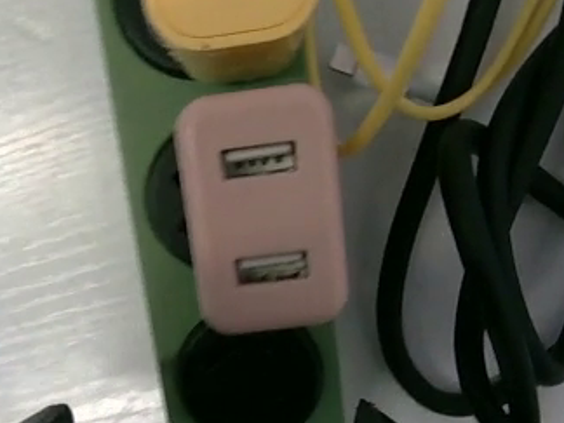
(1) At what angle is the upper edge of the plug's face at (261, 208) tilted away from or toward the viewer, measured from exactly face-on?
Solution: Toward by 4 deg
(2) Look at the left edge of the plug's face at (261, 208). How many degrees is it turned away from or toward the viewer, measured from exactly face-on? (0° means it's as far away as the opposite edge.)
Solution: Toward by 2 deg
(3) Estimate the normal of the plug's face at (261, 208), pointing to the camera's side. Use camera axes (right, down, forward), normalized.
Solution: (0.07, 0.08, -0.99)
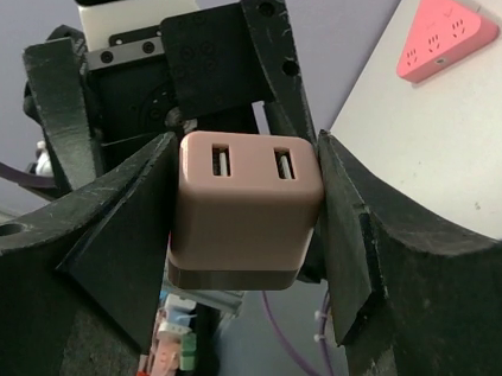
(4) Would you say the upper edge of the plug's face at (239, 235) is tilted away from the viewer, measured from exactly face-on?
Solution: No
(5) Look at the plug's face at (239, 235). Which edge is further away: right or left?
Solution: Right
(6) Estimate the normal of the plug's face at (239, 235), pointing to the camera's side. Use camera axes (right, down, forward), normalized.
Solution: (0.11, 0.68, -0.73)
